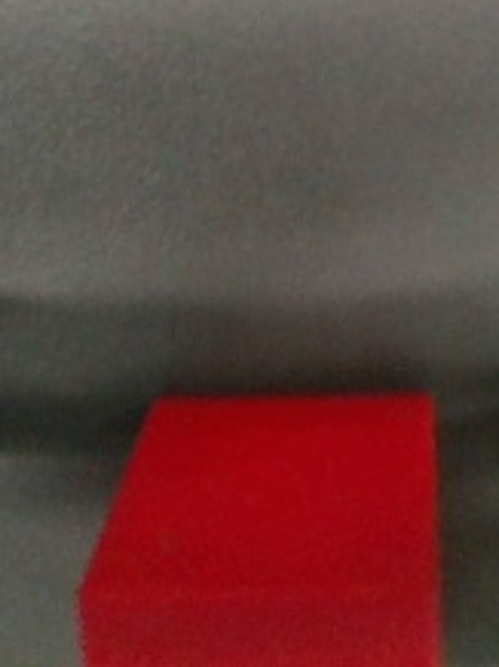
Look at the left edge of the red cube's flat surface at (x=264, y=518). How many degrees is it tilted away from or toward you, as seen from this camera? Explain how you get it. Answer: Normal (right, down, forward): x=-0.06, y=-0.86, z=-0.51
Result: 6° away
